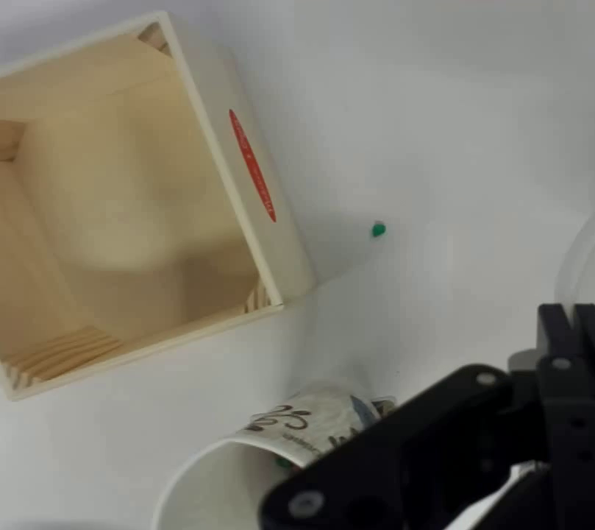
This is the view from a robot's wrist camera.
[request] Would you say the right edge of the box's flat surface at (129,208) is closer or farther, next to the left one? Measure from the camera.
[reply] closer
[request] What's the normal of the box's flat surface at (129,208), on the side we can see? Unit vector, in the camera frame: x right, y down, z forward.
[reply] (-0.27, 0.15, -0.95)
